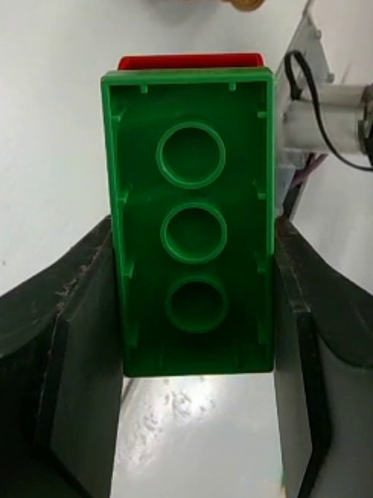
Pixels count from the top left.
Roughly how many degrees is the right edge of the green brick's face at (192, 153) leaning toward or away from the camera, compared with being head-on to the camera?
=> Toward by 2°
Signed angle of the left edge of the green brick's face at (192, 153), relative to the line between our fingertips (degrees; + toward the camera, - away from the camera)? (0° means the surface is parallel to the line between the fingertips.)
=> 1
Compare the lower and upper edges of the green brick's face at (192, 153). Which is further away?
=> Lower
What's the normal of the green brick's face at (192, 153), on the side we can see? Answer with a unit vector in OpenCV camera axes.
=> x=-0.04, y=0.35, z=-0.94
